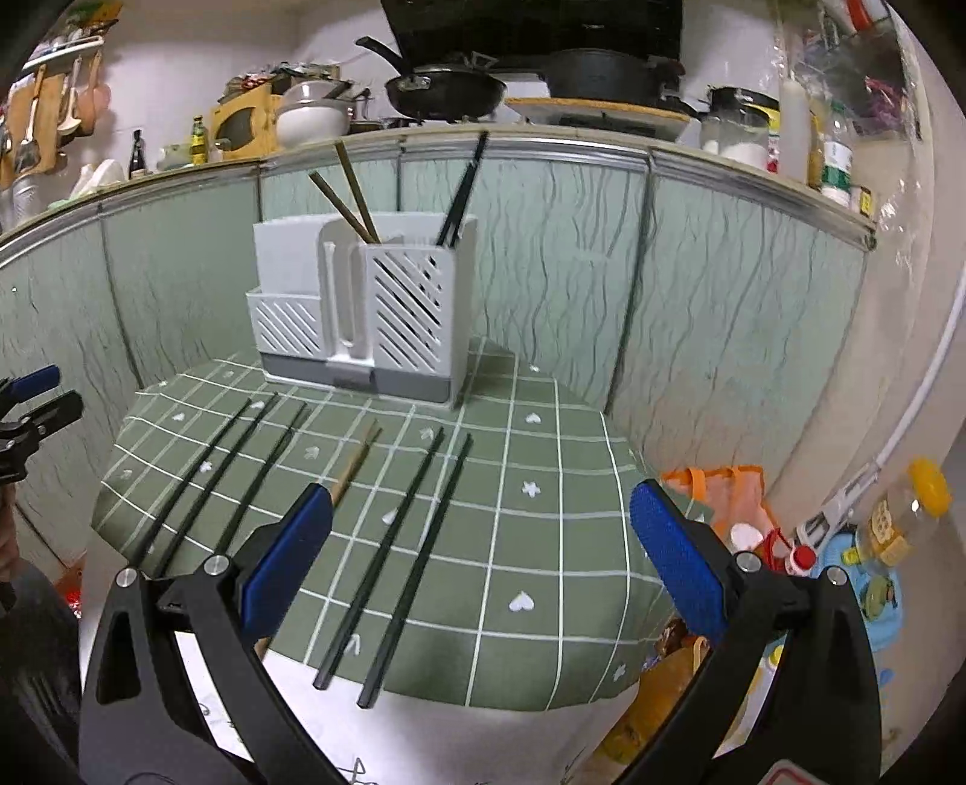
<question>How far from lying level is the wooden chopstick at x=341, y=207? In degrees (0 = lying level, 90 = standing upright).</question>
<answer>54 degrees.</answer>
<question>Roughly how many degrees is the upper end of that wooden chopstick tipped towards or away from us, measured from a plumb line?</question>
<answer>3 degrees towards us.</answer>
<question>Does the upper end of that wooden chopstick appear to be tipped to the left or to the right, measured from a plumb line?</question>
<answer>To the left.</answer>
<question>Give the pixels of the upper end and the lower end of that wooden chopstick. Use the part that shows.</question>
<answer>x=311, y=171 and x=372, y=244</answer>
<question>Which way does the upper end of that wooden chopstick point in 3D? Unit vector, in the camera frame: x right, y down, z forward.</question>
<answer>(-0.48, -0.56, -0.67)</answer>
